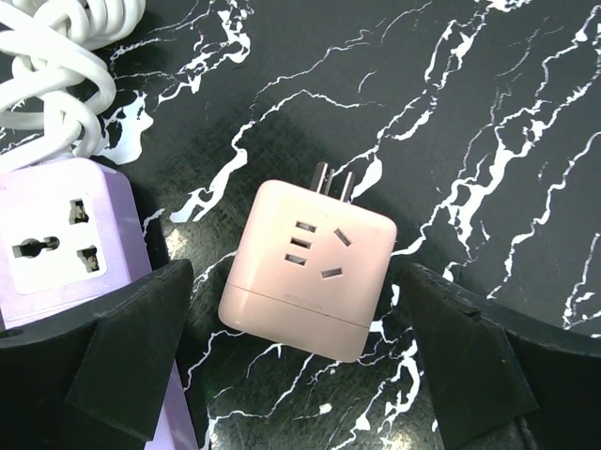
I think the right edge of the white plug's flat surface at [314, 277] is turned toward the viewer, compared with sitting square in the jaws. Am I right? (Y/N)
N
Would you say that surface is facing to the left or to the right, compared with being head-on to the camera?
Right.
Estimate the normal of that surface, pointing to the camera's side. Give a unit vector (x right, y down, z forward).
(0.15, -0.09, -0.99)
